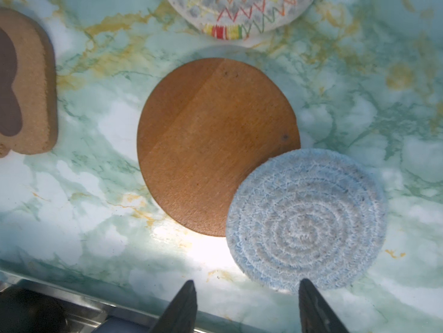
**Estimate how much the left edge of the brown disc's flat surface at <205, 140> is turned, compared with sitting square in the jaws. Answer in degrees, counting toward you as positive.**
-7

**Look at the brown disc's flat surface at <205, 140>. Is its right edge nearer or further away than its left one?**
Nearer

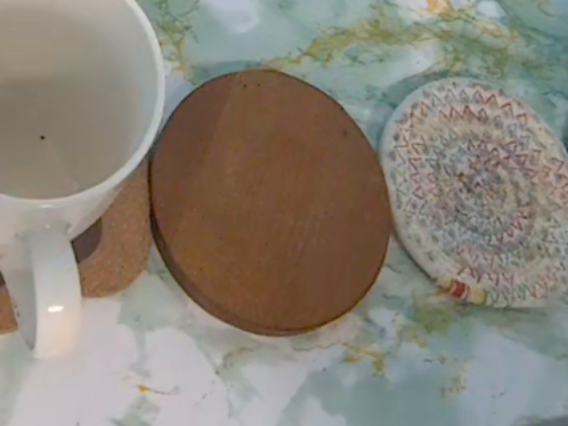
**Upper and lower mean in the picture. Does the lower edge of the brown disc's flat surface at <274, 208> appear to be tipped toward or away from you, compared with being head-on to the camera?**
Toward me

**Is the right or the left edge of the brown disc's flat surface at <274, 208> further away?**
The right edge

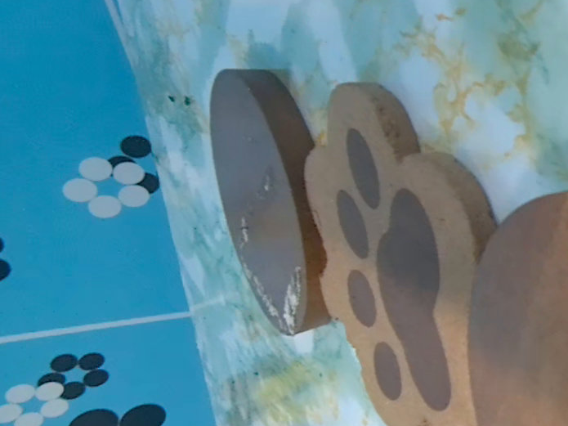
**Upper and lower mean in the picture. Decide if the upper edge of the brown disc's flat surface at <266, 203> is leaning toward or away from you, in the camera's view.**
Toward me

